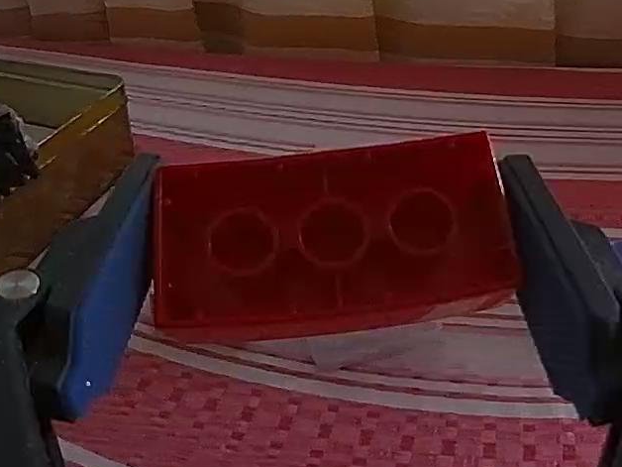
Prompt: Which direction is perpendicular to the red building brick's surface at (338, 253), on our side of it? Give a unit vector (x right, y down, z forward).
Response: x=-0.07, y=-0.23, z=-0.97

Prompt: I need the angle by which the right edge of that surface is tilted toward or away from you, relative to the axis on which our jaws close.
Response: toward me by 3°

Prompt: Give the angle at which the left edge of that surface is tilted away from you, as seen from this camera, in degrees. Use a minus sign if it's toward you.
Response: 2

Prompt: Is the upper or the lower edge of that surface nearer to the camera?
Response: the lower edge

